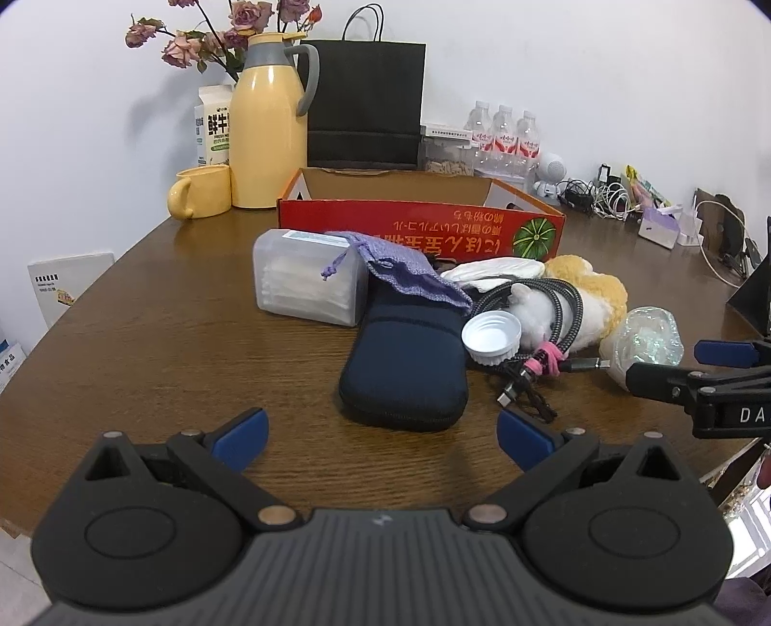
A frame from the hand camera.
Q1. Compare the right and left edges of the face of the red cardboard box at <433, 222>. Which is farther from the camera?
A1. Right

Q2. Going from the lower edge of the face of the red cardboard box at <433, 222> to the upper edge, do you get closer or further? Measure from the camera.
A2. Closer

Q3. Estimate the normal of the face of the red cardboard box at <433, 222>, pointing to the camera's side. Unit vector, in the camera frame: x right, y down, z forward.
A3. (0.14, 0.55, -0.83)

